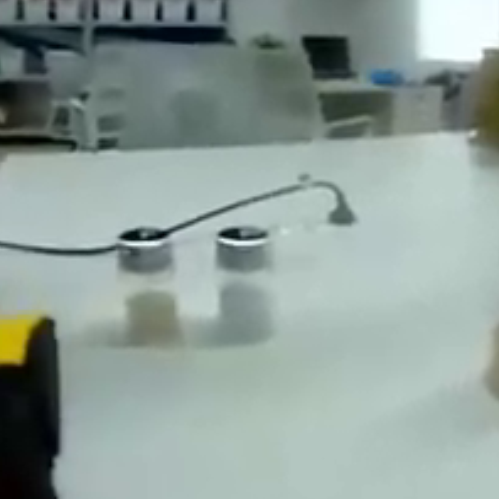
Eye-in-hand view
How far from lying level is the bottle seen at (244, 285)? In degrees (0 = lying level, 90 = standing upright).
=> 89 degrees
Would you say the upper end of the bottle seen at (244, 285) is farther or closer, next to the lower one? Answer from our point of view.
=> Closer
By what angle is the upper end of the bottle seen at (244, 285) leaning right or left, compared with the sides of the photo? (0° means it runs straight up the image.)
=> 2 degrees left
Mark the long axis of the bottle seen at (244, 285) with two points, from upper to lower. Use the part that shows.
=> (243, 227) and (247, 343)
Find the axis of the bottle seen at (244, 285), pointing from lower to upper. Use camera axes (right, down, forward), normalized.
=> x=-0.01, y=-0.93, z=-0.36
